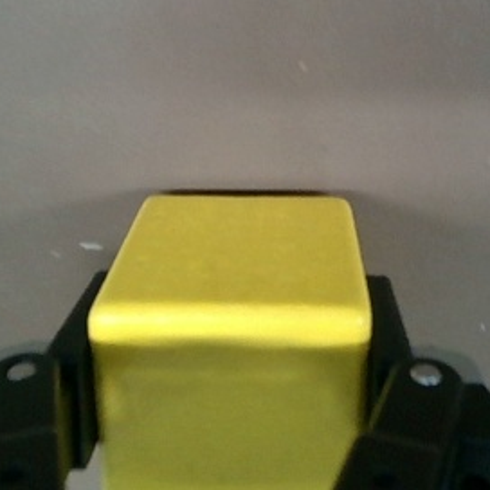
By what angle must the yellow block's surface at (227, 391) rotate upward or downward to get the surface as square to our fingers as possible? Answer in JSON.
{"turn": "up", "degrees": 6}
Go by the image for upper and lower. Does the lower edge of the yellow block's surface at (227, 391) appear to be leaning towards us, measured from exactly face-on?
no
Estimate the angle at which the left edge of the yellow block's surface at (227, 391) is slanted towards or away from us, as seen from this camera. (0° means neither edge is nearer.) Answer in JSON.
{"direction": "away", "degrees": 5}
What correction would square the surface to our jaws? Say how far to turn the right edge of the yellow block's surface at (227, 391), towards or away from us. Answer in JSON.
{"turn": "none", "degrees": 0}
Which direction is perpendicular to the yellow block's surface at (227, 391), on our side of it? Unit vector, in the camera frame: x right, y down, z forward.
[-0.05, 0.46, -0.89]
